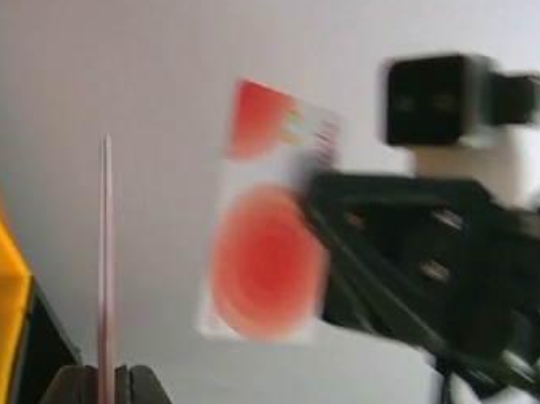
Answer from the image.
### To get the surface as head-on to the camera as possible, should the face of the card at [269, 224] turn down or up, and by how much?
Turn it up by 7°.

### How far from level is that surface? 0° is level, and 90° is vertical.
53°.

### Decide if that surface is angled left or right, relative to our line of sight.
Right.

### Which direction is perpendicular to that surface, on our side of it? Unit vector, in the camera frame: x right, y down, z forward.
(0.61, 0.06, -0.79)

